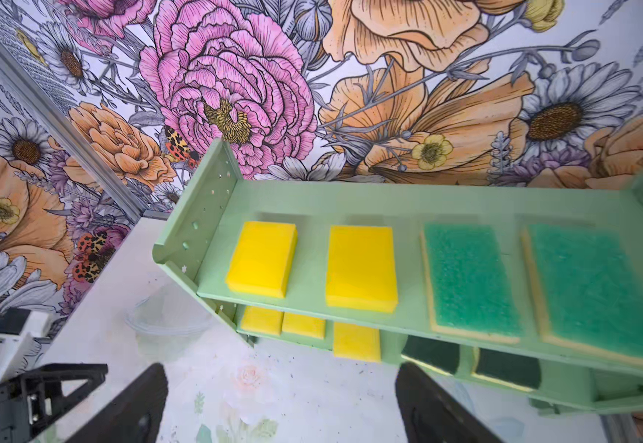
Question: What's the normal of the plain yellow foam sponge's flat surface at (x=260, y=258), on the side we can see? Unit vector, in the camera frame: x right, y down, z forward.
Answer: x=-0.05, y=-0.60, z=-0.80

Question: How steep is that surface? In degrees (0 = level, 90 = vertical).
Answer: 2°.

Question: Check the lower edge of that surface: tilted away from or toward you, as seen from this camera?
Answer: Toward.

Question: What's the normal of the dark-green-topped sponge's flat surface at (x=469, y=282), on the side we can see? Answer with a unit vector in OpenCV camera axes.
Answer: x=-0.08, y=-0.63, z=-0.77

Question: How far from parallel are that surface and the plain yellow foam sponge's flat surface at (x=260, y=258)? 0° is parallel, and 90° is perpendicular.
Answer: 3°.

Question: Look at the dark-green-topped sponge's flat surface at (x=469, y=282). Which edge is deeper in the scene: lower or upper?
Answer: Upper.

